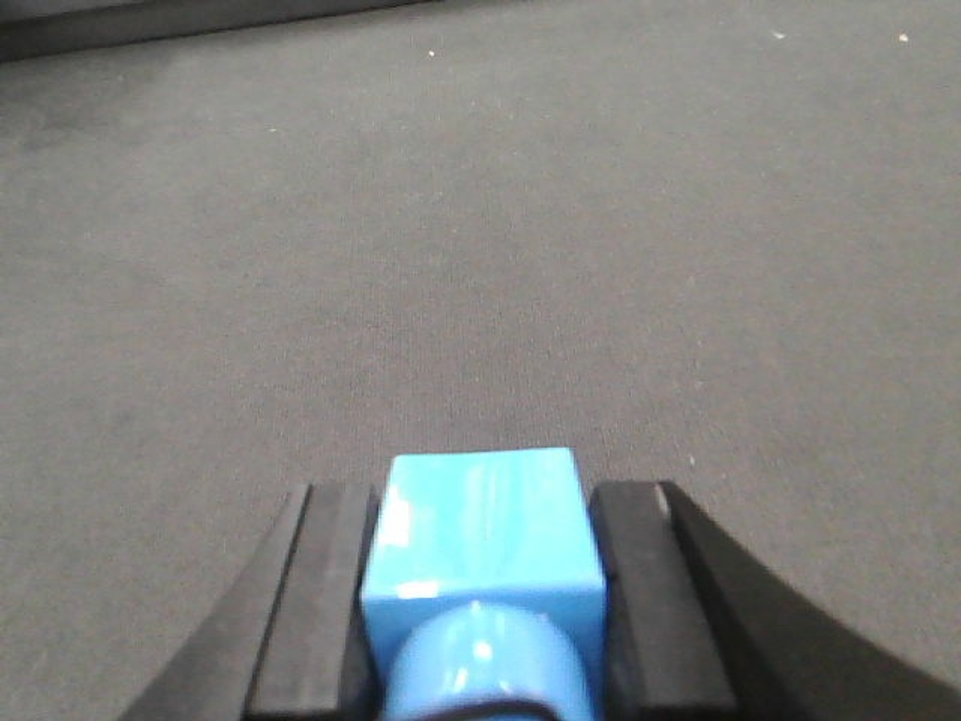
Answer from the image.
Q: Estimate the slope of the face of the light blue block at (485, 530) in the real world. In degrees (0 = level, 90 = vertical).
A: 19 degrees
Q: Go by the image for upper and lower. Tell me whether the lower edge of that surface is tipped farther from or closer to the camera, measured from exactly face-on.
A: closer
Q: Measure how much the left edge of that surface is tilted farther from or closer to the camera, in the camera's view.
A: closer by 1 degree
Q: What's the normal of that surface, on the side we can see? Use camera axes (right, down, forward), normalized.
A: (0.01, -0.87, -0.50)
